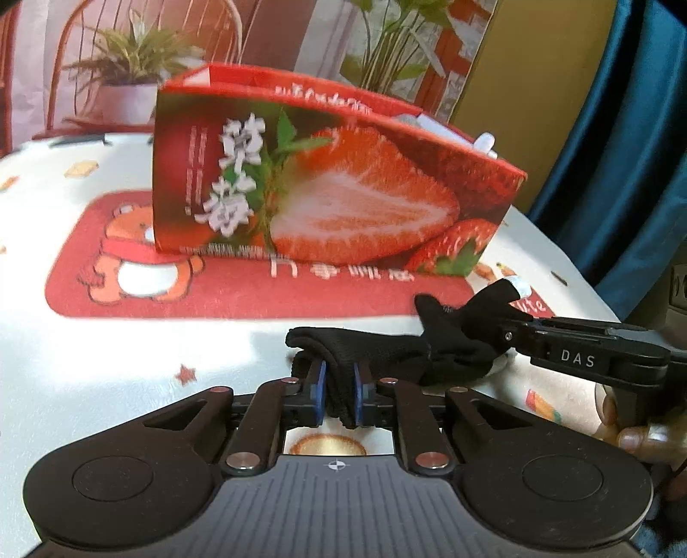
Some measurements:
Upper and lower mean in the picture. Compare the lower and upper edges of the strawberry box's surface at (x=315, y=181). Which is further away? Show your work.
Normal (right, down, forward): x=0.23, y=0.66, z=-0.71
Result: lower
